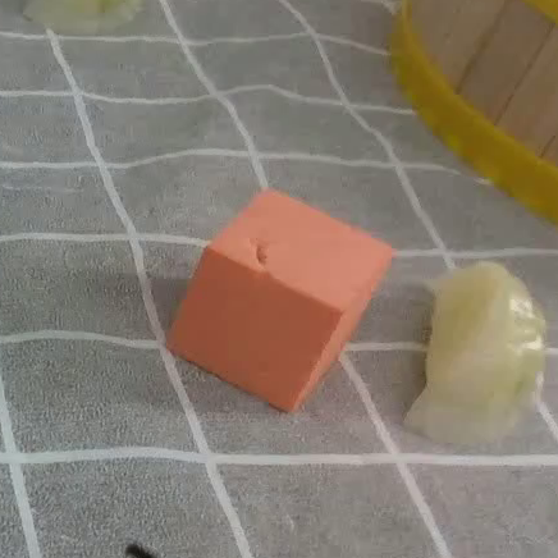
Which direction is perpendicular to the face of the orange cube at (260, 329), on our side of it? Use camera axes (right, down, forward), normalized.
x=-0.38, y=0.40, z=-0.83
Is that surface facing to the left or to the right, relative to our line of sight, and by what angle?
26 degrees to the left
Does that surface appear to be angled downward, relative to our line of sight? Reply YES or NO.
YES
